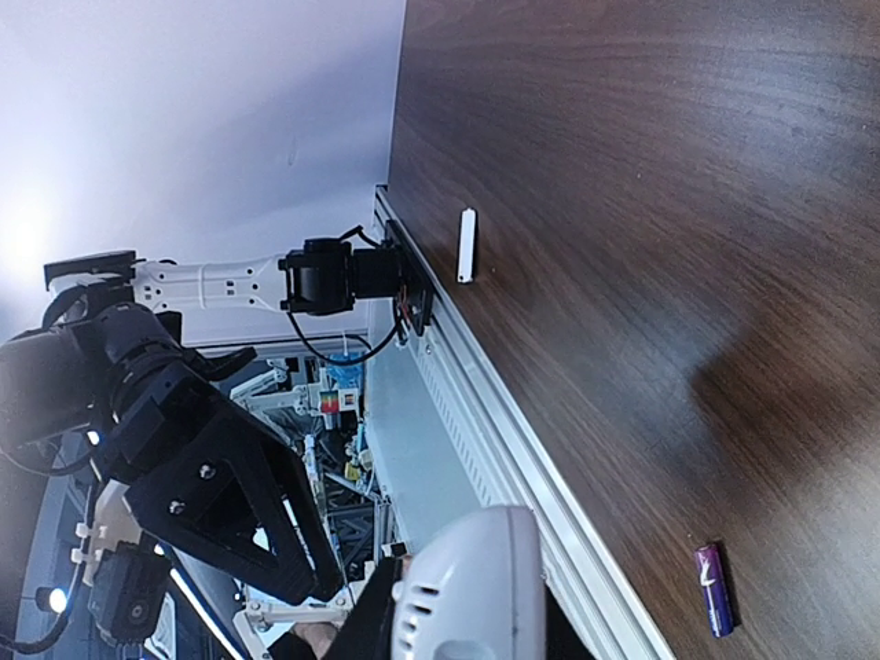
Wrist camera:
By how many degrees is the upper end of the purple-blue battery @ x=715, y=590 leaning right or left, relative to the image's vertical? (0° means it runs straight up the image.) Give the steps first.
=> Ends: upper x=704, y=545; lower x=724, y=636
Result: left by 12°
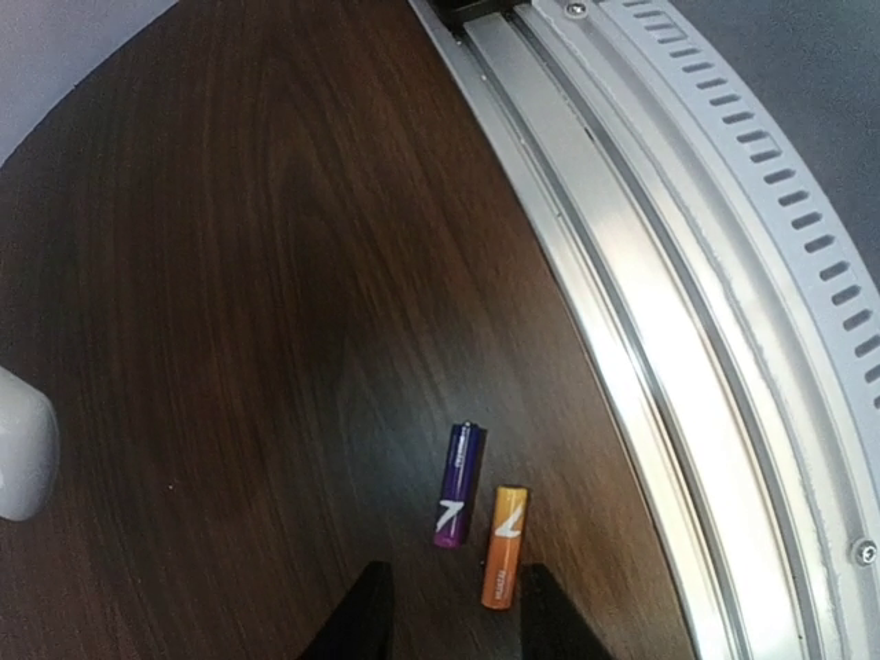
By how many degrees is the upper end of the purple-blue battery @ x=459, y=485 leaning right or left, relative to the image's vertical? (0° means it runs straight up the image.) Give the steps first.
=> Ends: upper x=470, y=422; lower x=447, y=548
Result: right by 10°
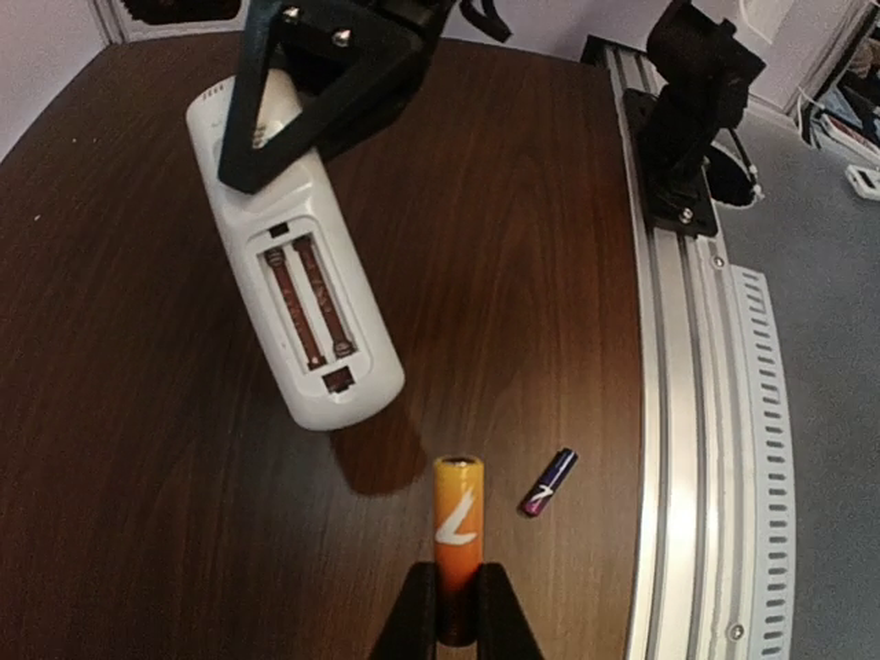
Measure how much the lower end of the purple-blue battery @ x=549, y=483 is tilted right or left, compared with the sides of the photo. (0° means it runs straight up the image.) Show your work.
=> Ends: lower x=526, y=515; upper x=571, y=450
Result: left by 35°
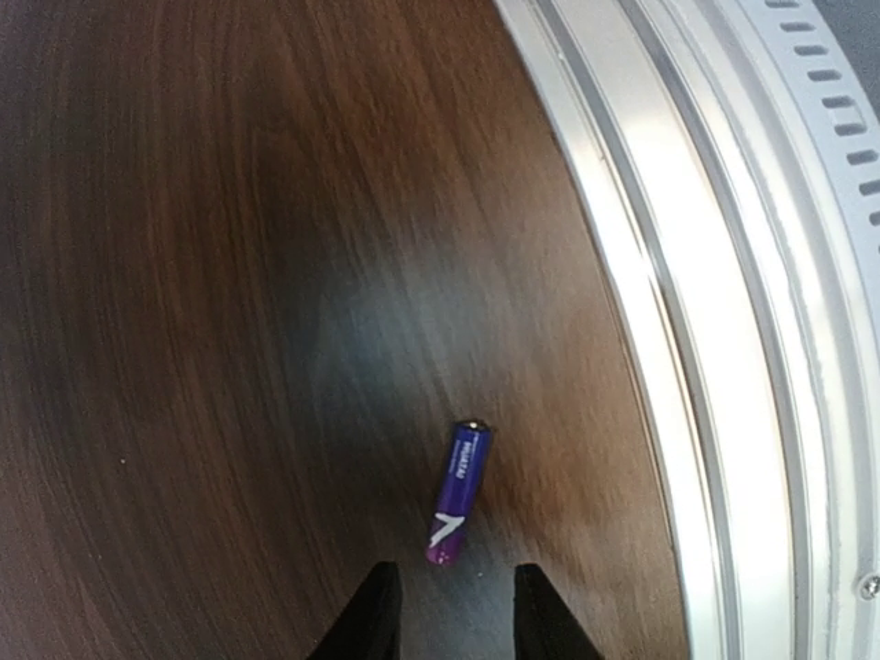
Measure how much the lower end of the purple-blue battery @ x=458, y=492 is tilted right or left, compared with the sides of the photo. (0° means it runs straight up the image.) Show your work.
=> Ends: lower x=437, y=564; upper x=478, y=421
Result: left by 16°
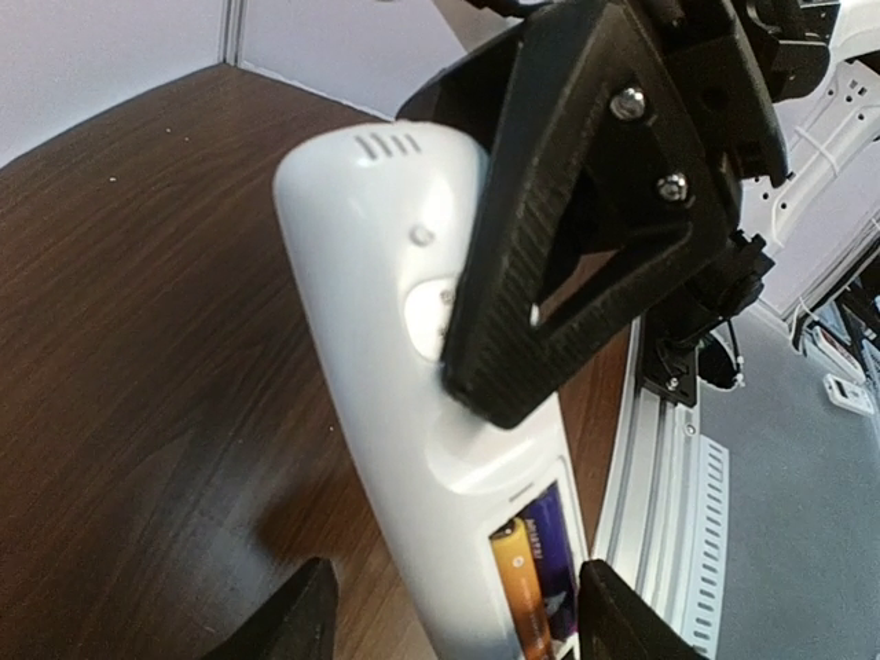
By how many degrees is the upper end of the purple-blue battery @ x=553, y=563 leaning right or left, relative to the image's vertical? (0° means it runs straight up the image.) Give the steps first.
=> Ends: upper x=539, y=487; lower x=565, y=639
Result: left by 10°
